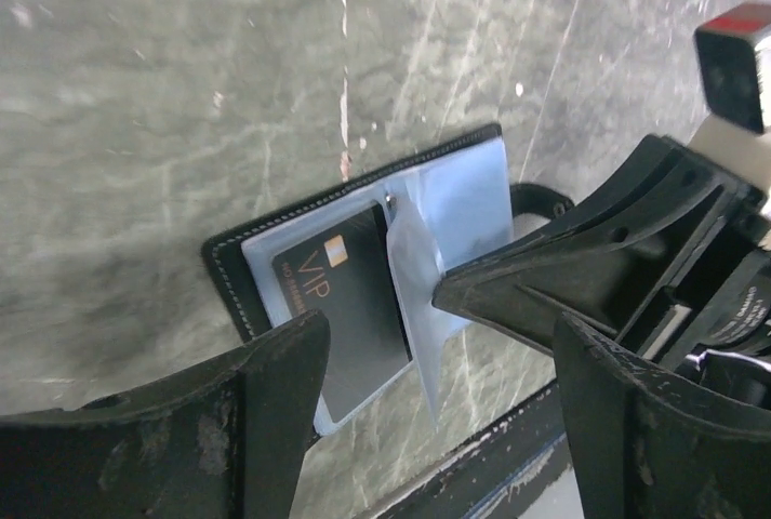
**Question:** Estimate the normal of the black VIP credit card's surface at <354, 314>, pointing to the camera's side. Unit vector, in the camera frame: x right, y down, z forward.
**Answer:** x=0.61, y=0.26, z=-0.74

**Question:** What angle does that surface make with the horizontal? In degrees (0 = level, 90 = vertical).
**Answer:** 2°

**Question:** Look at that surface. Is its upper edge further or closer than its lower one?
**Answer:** closer

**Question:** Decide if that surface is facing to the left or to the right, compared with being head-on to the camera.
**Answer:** right

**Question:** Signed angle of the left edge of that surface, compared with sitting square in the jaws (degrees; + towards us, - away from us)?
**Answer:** 46

